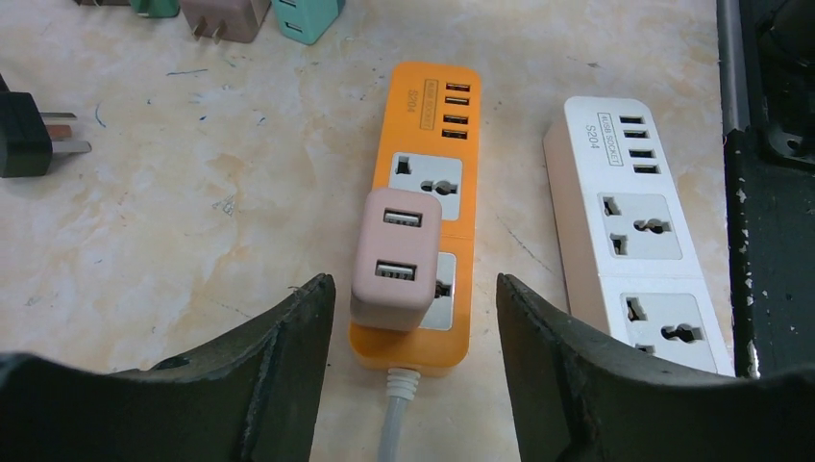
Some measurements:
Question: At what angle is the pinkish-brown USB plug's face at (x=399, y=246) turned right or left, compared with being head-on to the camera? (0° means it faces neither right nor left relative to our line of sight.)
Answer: Right by 2°.

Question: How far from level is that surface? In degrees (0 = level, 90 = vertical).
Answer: 3°.

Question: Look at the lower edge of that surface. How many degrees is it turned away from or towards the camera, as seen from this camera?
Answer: Towards by 19°.

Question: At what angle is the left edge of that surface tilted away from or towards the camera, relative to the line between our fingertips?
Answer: Towards by 4°.

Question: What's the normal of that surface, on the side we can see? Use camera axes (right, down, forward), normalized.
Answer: x=0.05, y=-0.37, z=-0.93

